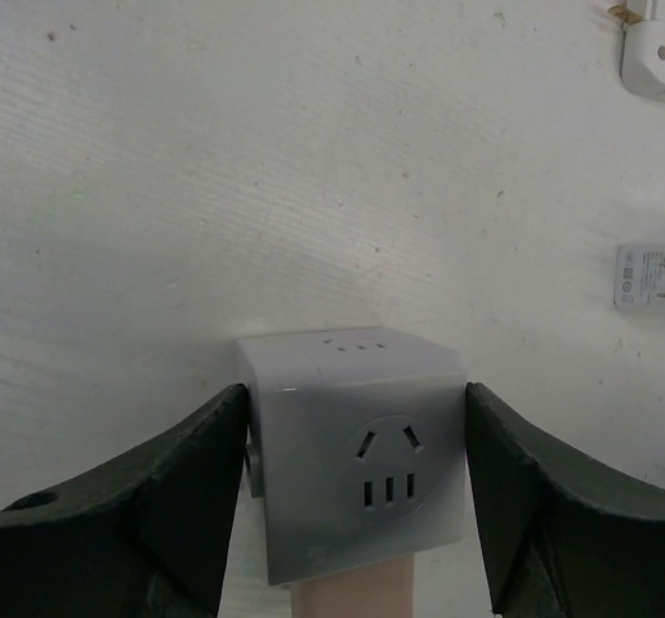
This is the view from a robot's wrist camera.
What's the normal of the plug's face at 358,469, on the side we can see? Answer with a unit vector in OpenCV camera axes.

[0.27, 0.10, -0.96]

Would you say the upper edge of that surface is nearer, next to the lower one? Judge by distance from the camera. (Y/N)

Y

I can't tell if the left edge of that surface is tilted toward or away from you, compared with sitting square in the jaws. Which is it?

Toward me.

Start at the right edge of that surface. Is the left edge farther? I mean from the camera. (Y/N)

N

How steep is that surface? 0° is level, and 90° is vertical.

1°.

